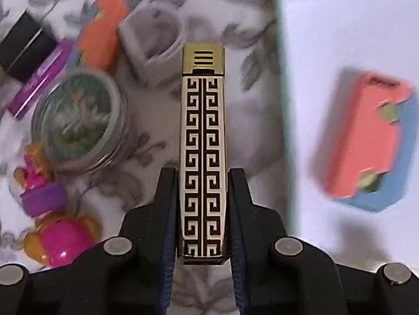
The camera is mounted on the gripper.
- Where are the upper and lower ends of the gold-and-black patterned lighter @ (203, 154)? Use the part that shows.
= (202, 43) and (203, 263)
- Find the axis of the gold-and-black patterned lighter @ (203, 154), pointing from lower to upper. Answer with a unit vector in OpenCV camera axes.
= [-0.01, -0.95, 0.31]
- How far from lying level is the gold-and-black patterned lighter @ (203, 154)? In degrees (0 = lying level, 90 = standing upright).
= 2 degrees
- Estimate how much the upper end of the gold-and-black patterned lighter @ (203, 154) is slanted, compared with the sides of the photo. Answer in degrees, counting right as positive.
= 0
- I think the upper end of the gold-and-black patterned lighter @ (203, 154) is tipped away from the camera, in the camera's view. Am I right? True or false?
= true
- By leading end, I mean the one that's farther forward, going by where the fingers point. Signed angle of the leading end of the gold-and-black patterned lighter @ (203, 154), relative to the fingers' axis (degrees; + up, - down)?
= 45
